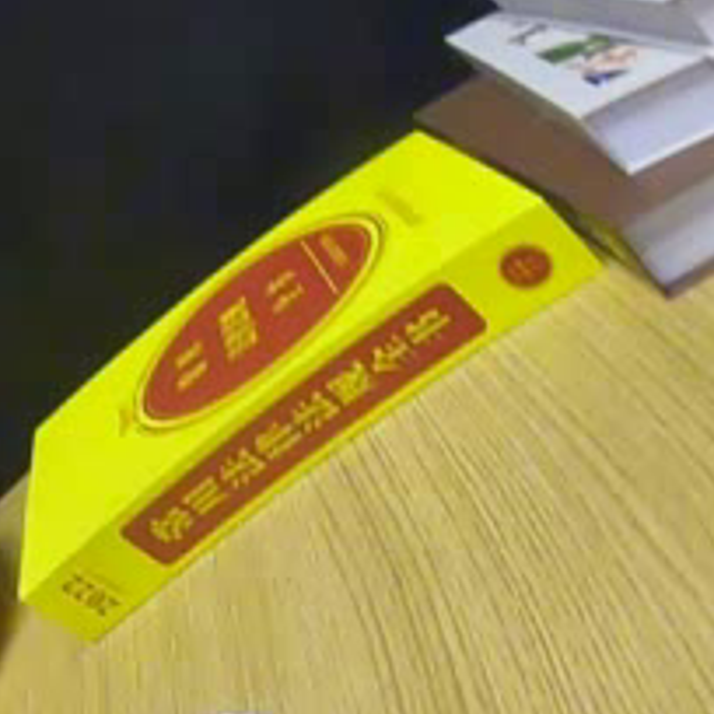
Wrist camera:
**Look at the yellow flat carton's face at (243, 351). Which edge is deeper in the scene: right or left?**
the left edge

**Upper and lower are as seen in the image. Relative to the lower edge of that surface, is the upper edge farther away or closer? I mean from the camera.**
farther away

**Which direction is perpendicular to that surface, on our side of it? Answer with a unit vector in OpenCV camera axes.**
(-0.64, -0.66, -0.39)

